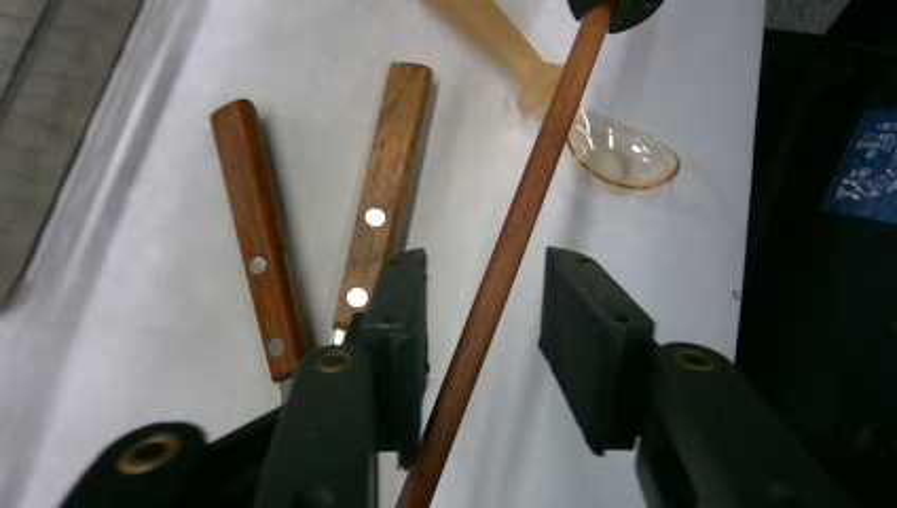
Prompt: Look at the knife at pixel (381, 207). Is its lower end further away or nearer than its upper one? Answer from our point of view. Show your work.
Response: Ends: lower (344, 345); upper (419, 64)
Axis, upper to lower (right, down, forward): [-0.21, 0.95, -0.25]
Result: nearer

